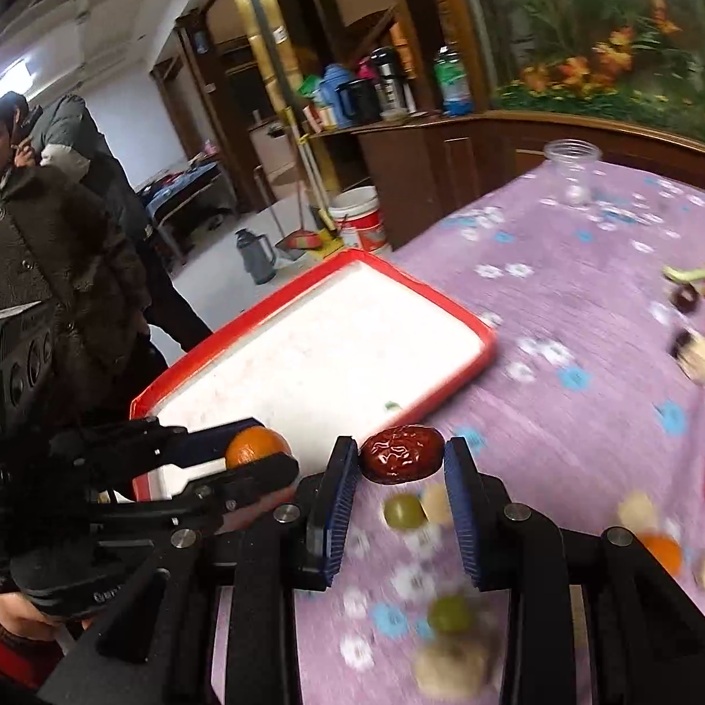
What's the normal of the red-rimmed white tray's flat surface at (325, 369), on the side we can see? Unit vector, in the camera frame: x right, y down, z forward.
[-0.28, -0.65, -0.70]
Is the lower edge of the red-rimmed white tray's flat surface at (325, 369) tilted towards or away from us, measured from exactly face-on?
towards us
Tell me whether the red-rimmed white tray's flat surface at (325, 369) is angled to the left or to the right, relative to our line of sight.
to the left
